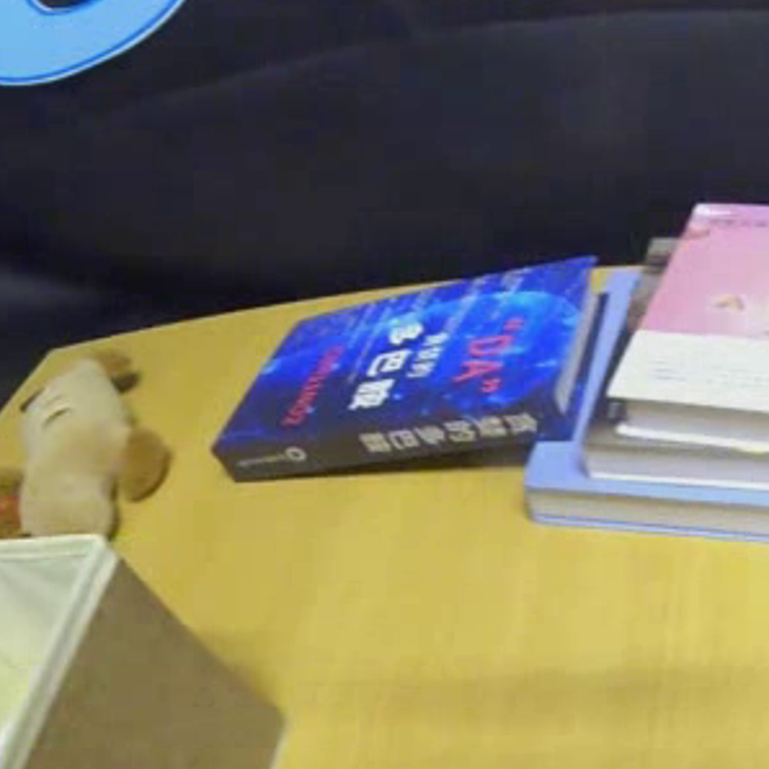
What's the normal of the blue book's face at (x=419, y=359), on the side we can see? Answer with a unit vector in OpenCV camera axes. [-0.44, -0.75, -0.49]
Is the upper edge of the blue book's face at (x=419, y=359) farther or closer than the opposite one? farther
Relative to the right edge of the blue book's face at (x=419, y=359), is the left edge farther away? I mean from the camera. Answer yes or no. yes
